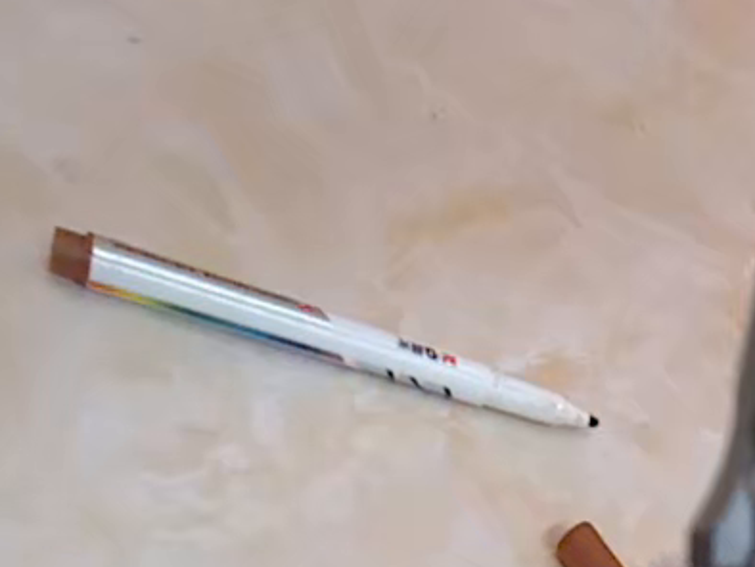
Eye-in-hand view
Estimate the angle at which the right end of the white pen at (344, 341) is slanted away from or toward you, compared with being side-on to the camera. 13° away
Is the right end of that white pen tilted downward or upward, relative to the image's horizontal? Down
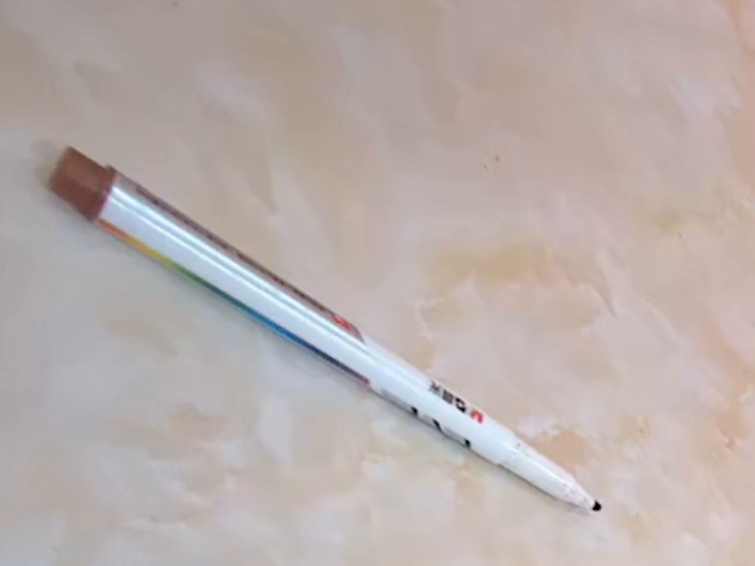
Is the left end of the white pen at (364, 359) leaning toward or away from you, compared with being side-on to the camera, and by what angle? 19° toward
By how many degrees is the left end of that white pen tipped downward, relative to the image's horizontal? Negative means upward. -33
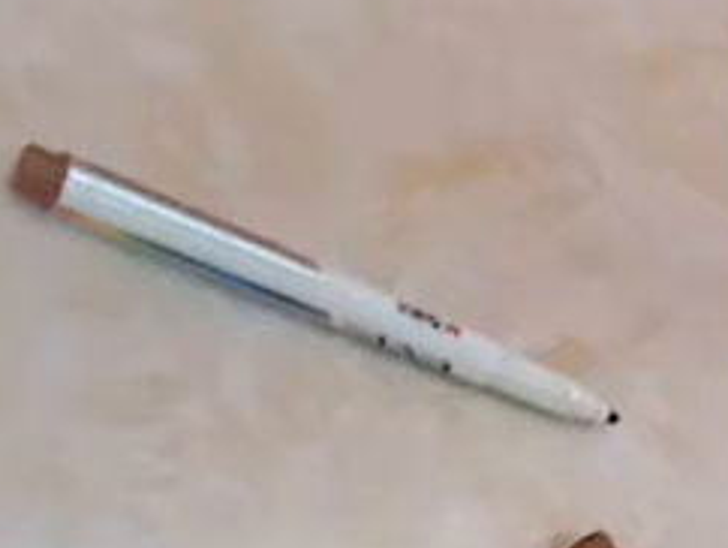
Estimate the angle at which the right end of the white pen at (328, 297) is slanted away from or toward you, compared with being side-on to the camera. 18° away
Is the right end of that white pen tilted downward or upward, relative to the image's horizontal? Down
